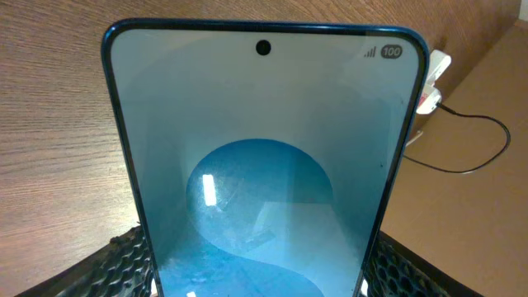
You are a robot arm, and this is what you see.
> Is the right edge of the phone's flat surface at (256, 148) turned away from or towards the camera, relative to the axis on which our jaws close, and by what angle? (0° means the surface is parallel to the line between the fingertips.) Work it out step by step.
Normal (right, down, forward): [-0.01, 0.47, -0.88]
Line between the fingertips: [1.00, 0.01, 0.00]
Result: 0°.
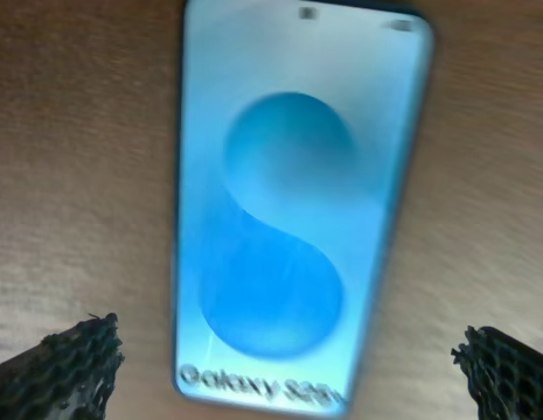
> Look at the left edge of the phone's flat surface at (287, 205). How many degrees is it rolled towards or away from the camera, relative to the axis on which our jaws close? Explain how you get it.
Normal (right, down, forward): [-0.12, 0.33, -0.94]
Line between the fingertips: [1.00, 0.01, -0.07]
Result: Away from the camera by 3°.
